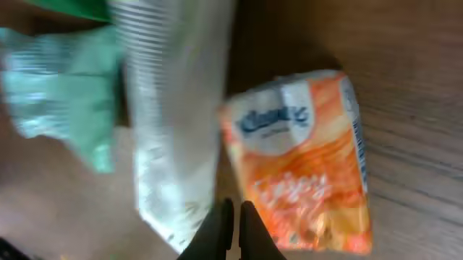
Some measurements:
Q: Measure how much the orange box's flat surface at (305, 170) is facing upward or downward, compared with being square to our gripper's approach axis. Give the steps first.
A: Normal (right, down, forward): (-0.25, 0.23, -0.94)
Fingers: (0.00, -0.42, 0.91)
Result: 11 degrees up
